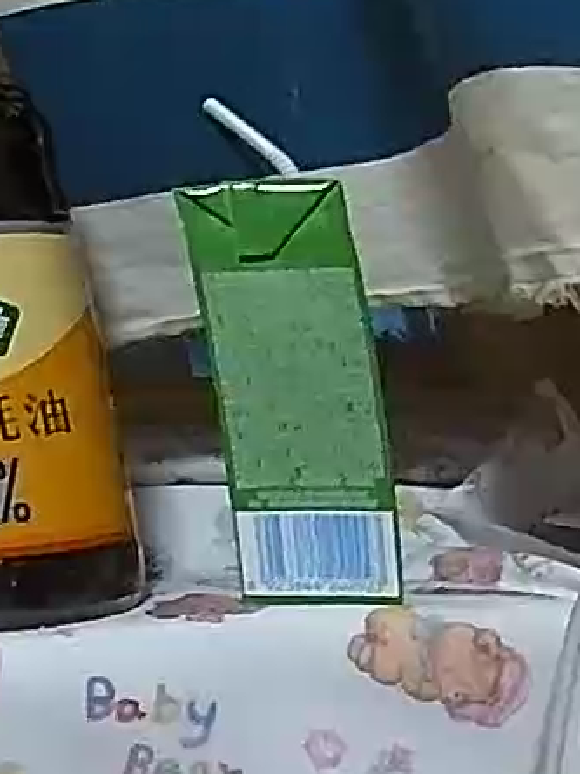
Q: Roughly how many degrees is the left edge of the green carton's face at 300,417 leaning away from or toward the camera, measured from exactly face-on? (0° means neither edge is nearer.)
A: toward the camera by 1 degree
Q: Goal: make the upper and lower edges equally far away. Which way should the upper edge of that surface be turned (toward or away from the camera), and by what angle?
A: turn it toward the camera by 1 degree
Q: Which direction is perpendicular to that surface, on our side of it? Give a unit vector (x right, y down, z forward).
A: [0.01, -0.05, -1.00]
